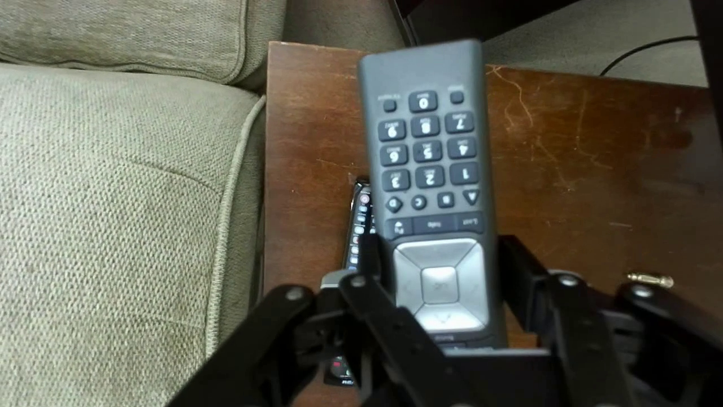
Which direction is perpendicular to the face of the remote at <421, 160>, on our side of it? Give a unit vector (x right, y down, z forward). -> (-0.09, 0.00, -1.00)
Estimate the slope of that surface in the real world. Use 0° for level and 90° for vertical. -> 19°
